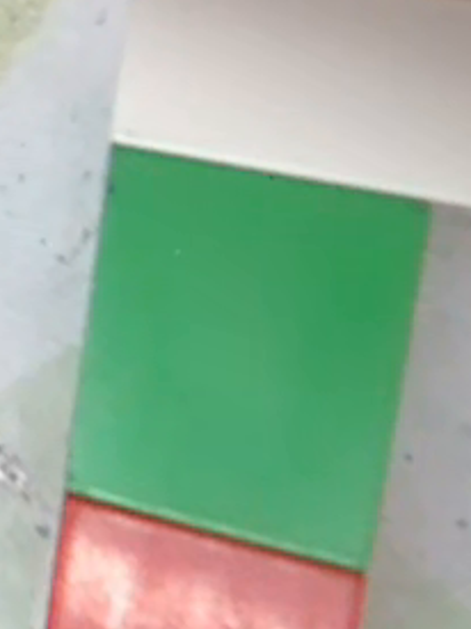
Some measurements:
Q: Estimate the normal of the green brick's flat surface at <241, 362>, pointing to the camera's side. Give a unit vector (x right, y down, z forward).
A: (-0.07, 0.32, -0.95)
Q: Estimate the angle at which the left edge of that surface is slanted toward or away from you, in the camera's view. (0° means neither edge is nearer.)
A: 4 degrees away
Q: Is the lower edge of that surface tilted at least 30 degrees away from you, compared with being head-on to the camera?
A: no
